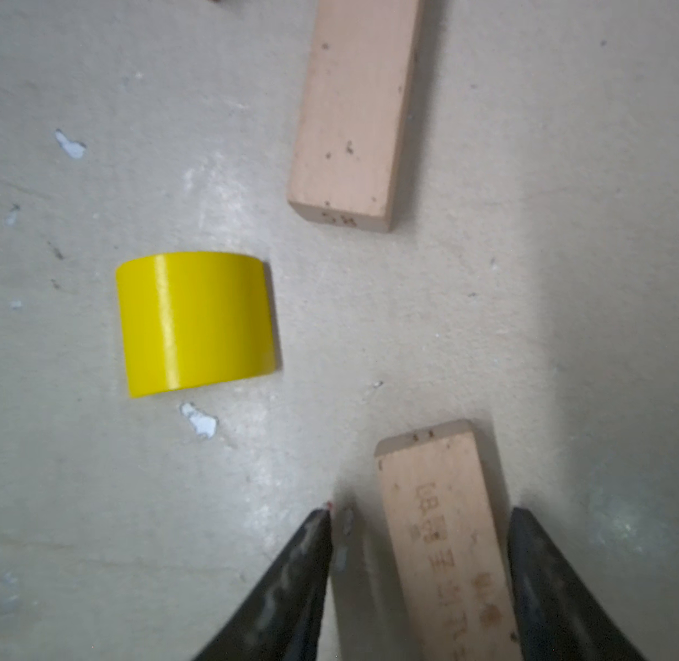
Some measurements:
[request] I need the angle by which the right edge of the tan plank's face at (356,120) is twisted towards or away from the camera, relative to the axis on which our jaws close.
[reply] 0°
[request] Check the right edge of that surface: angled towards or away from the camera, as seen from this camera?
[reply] Towards the camera
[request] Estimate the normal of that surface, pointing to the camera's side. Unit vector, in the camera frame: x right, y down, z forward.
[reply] x=-0.20, y=-0.02, z=-0.98
